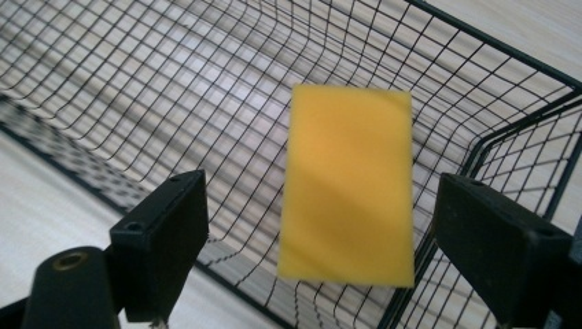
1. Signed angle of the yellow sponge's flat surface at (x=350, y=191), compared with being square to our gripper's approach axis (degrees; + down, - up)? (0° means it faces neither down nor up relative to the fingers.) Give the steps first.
Normal (right, down, forward): x=0.00, y=-0.24, z=-0.97
Fingers: x=-0.01, y=-0.31, z=0.95
Result: -32
